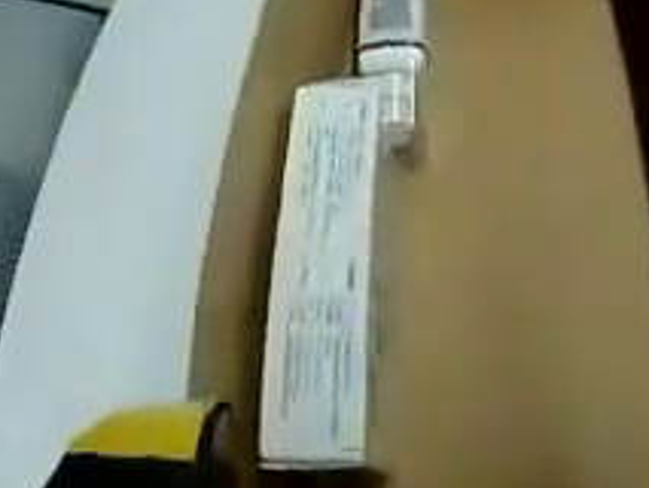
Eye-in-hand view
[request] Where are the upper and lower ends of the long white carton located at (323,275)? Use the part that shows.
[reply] (345,79) and (310,471)
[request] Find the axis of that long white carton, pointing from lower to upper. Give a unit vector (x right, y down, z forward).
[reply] (0.10, -0.91, 0.39)
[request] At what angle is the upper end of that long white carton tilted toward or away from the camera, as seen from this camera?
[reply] 23° away
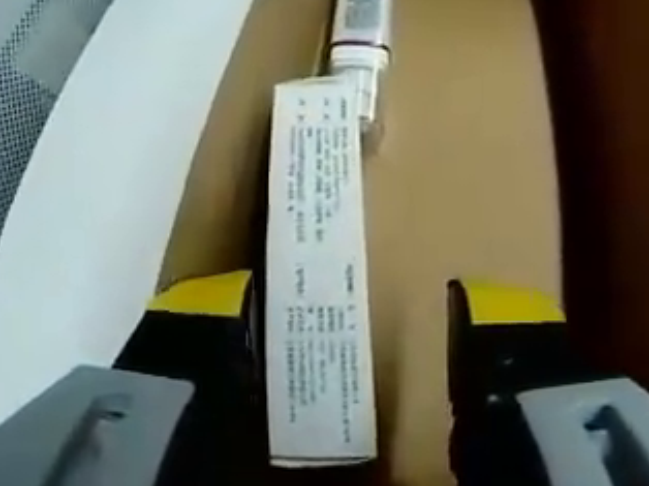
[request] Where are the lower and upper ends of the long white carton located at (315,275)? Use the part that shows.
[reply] (322,466) and (315,79)
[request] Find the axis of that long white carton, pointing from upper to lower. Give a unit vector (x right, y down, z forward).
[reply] (0.02, 0.93, -0.37)
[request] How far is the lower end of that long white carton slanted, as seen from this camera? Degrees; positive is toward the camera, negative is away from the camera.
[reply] 22
